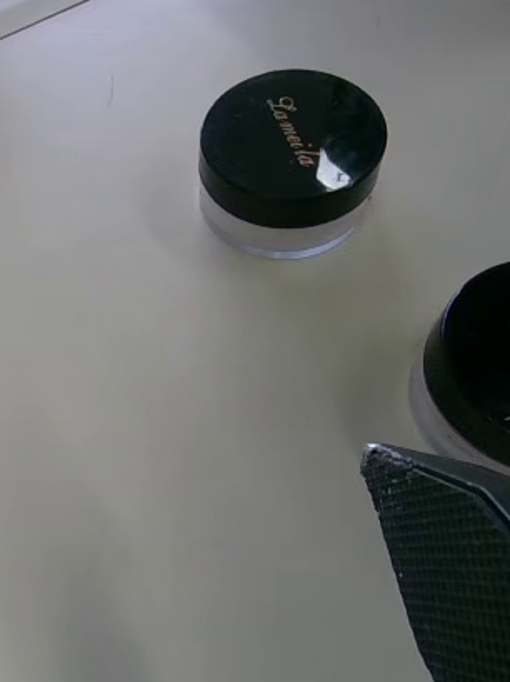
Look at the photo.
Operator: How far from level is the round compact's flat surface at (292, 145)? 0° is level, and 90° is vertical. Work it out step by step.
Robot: Normal (right, down, forward): (0.10, -0.46, -0.88)
Up: (0.05, -0.53, -0.85)
Result: 5 deg.
